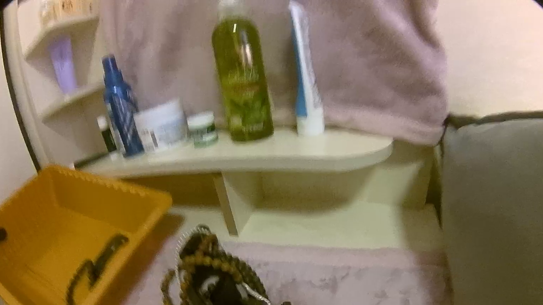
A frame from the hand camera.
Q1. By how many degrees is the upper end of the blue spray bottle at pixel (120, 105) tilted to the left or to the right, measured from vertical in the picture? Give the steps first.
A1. Ends: upper (107, 55); lower (136, 154)
Result: 16° left.

